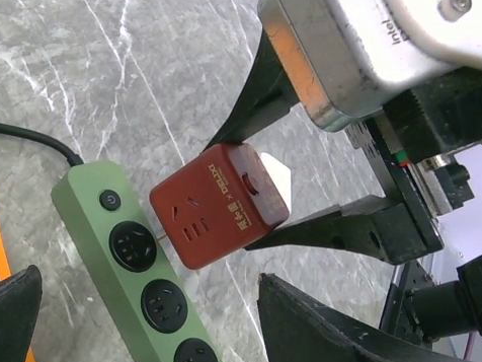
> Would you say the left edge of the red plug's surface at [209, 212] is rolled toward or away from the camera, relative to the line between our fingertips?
Away from the camera
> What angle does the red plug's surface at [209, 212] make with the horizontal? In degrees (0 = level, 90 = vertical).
75 deg
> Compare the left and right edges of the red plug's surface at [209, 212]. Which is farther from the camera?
The left edge
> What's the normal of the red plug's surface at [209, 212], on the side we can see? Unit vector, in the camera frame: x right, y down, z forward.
x=-0.34, y=0.08, z=-0.94
